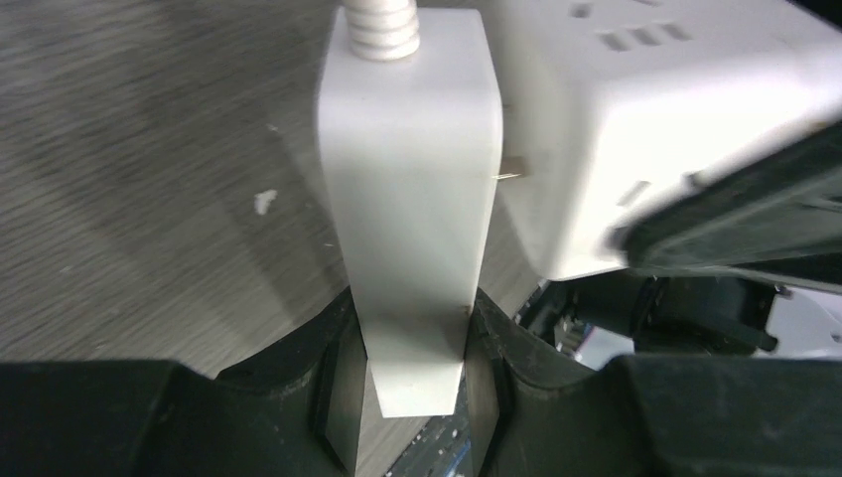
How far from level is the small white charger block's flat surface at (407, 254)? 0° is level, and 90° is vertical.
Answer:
53 deg
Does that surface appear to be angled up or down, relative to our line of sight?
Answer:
down
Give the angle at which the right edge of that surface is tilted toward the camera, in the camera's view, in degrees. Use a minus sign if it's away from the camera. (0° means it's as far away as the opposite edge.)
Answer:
-2
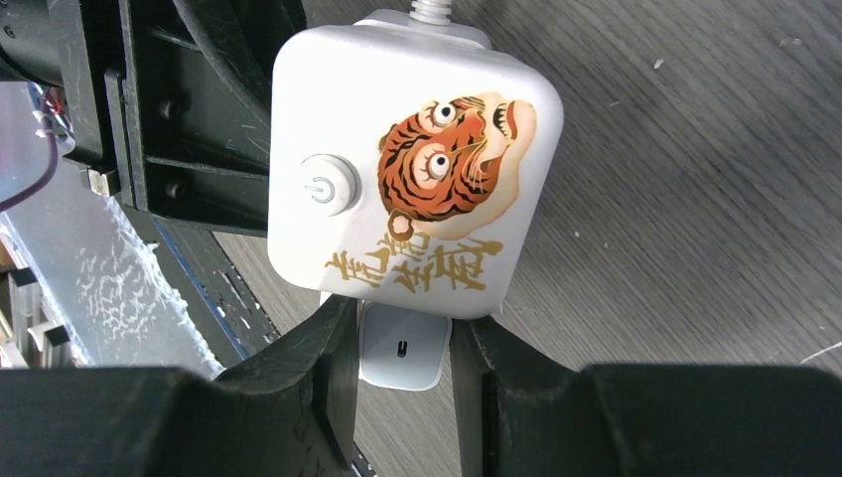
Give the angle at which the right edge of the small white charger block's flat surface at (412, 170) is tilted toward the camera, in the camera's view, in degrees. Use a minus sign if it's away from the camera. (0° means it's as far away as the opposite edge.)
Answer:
7
